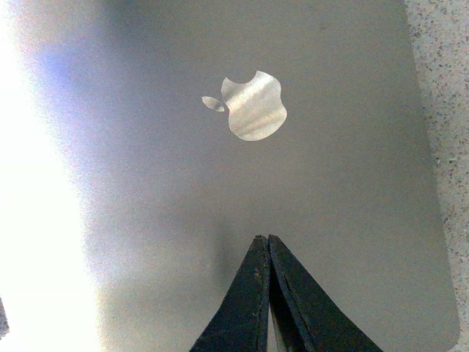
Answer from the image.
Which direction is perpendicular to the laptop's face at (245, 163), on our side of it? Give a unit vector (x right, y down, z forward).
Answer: [0.33, -0.04, -0.94]
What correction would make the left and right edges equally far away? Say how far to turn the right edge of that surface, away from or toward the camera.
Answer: Turn it toward the camera by 21°.
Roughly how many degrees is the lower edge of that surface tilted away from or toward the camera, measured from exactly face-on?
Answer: Toward by 5°.
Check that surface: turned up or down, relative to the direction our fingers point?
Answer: Up.
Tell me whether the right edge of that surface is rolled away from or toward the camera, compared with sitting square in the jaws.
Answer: Away.
